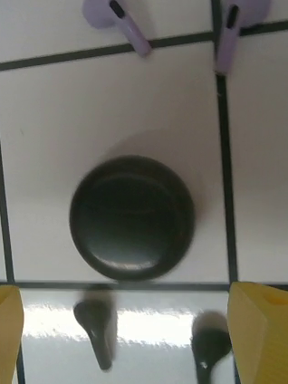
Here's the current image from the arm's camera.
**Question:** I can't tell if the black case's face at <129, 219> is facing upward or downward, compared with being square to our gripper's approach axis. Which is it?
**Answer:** Up

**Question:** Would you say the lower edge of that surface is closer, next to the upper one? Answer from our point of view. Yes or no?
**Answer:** No

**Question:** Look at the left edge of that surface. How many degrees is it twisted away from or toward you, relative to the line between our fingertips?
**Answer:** Away by 8°

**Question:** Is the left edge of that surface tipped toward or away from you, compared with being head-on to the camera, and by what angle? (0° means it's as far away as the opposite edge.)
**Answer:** Away by 7°

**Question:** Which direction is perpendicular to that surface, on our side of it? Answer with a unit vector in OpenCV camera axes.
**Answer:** x=-0.07, y=0.07, z=-0.99

